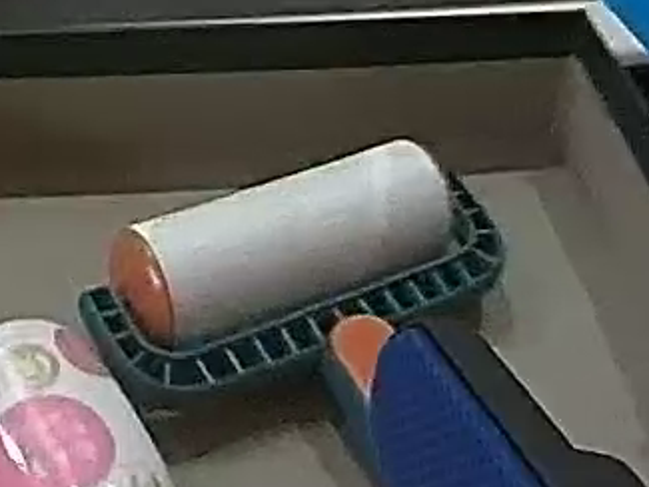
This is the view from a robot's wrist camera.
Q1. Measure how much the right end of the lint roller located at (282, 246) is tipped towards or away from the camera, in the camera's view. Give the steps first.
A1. Ends: right (449, 189); left (113, 298)
Axis, left to right (right, down, forward): x=0.85, y=-0.26, z=0.46
Result: 26 degrees away

